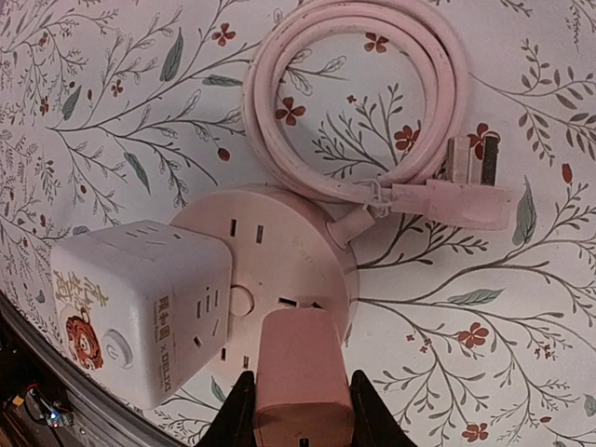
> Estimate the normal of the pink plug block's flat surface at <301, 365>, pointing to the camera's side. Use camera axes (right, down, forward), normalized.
x=0.03, y=-0.94, z=-0.35
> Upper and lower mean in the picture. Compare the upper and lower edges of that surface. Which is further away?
Upper
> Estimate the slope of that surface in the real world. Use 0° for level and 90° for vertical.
80 deg
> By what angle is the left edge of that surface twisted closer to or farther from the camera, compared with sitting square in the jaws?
Closer by 3 deg
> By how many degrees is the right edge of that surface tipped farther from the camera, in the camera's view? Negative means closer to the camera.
3
